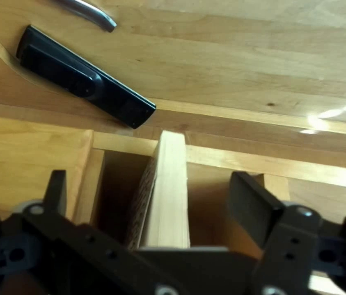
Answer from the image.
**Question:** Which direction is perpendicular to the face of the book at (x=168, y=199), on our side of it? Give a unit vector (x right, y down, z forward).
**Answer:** x=0.22, y=-0.56, z=-0.80

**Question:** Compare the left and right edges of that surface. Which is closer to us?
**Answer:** The left edge.

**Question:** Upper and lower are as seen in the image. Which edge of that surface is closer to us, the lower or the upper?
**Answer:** The lower edge.

